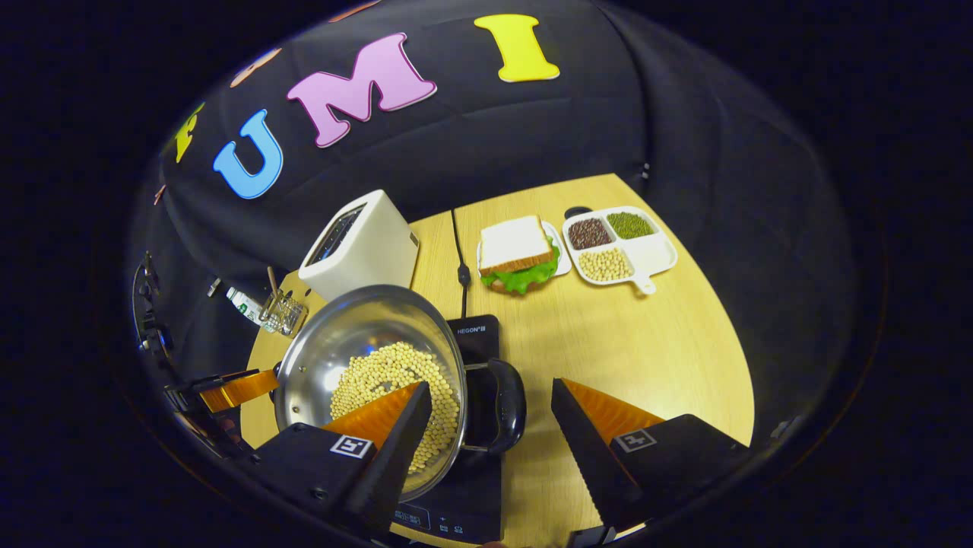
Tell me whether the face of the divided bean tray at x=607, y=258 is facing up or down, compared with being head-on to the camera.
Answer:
up
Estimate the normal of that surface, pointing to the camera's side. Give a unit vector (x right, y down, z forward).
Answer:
(-0.36, -0.60, -0.72)
